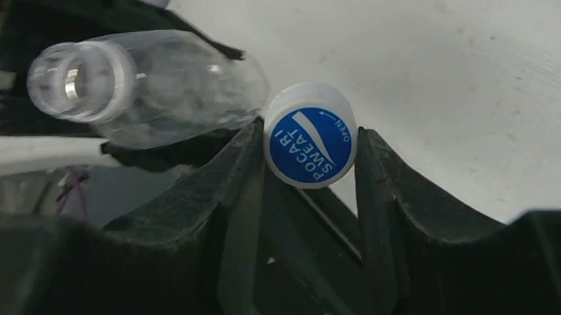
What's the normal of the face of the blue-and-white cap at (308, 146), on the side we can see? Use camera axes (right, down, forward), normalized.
(-0.11, 0.32, -0.94)

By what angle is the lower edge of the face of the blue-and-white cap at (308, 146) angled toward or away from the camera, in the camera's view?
Away by 18 degrees.

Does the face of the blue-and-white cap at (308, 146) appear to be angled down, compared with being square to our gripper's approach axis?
No.

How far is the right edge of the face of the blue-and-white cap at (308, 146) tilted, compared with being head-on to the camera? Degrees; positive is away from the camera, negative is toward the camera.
-3

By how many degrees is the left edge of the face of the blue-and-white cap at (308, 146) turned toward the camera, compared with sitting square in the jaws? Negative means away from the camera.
-2

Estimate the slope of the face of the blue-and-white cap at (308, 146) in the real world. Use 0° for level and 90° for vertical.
43 degrees.

